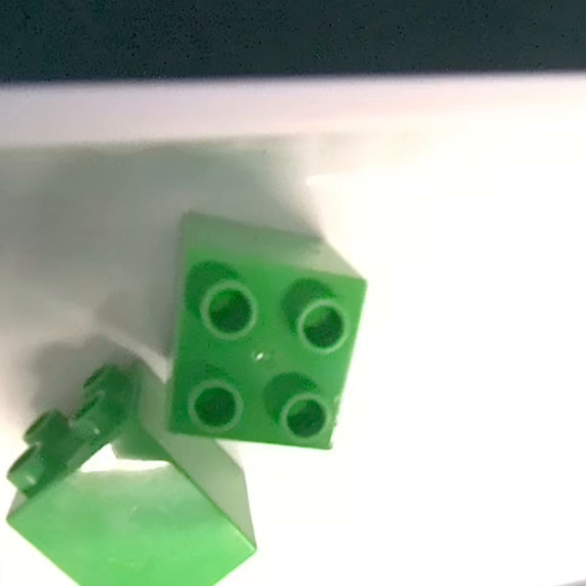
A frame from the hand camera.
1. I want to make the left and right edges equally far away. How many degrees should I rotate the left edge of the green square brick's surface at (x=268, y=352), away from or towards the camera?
turn it away from the camera by 4 deg
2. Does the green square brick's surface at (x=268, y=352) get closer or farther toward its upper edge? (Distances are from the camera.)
closer
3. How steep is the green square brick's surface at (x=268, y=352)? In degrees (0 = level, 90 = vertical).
2 deg
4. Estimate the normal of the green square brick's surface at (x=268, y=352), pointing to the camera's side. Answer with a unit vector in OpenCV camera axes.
(0.10, 0.29, -0.95)
